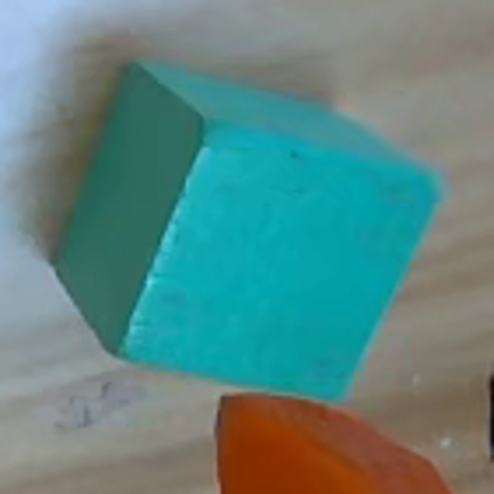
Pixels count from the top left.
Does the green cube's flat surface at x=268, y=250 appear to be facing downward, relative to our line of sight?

yes

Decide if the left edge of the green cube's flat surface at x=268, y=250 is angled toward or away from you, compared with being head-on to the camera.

toward me

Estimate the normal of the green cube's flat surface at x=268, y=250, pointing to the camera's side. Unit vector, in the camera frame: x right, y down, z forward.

(0.35, 0.35, -0.87)

